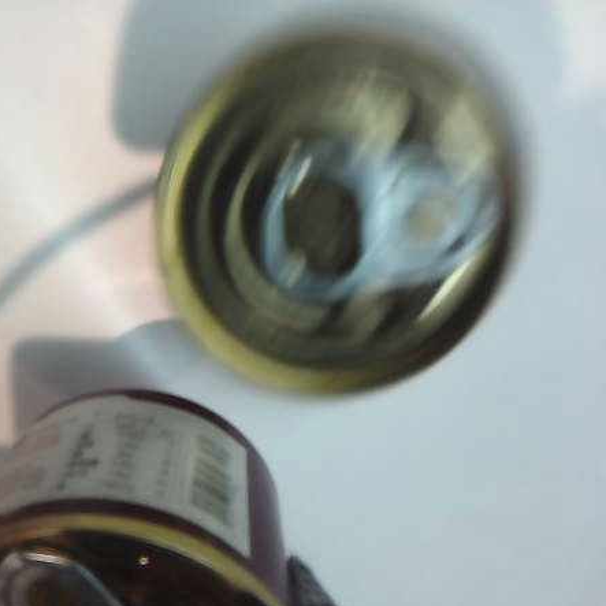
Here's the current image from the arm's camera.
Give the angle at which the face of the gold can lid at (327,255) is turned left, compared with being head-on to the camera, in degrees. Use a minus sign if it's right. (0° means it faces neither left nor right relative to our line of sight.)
-5
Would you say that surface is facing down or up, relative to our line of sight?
down
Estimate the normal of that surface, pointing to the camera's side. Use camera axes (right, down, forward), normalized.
[0.06, 0.26, -0.96]
